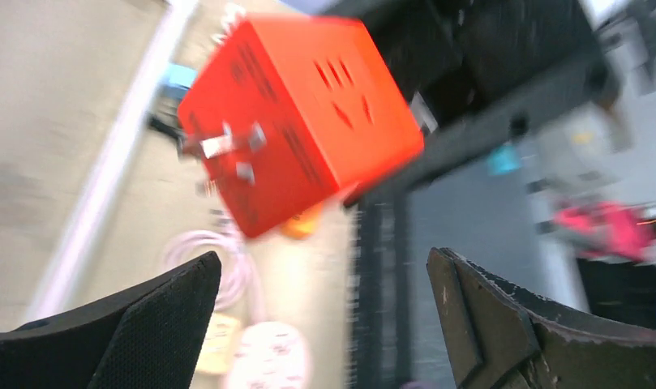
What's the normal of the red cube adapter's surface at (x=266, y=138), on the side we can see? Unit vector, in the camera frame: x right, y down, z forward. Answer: [-0.56, 0.28, -0.78]
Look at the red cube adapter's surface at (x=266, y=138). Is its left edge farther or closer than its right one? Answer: Farther.
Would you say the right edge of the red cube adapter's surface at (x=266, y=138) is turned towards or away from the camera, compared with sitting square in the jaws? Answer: Towards the camera.
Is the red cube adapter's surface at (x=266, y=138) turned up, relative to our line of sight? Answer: No.
